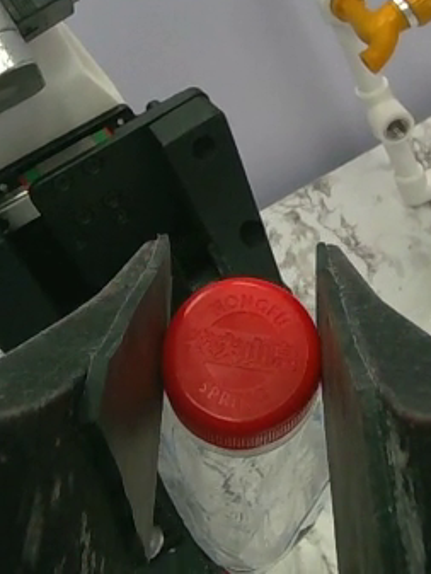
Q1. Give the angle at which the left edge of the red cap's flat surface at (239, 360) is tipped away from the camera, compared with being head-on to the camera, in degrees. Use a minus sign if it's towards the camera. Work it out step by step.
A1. Normal (right, down, forward): (-0.11, -0.37, -0.92)
Result: 5

